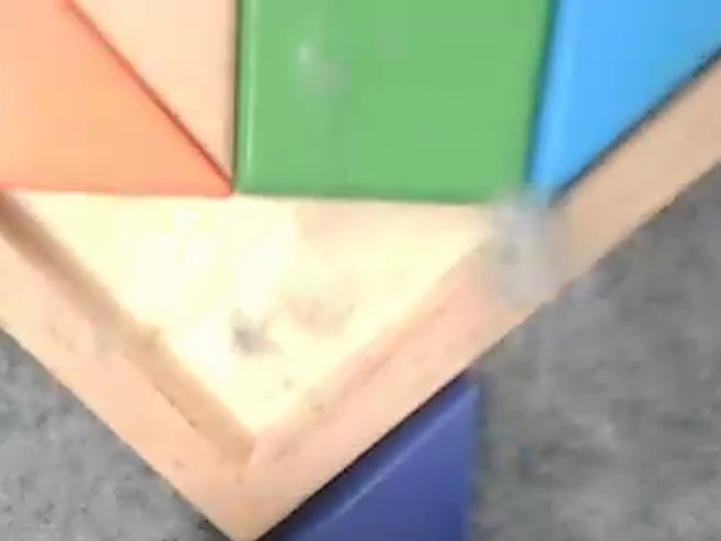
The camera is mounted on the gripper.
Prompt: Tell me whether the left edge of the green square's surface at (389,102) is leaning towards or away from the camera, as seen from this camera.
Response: Towards the camera

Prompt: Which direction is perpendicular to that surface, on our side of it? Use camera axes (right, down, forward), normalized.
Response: x=0.17, y=0.20, z=-0.96

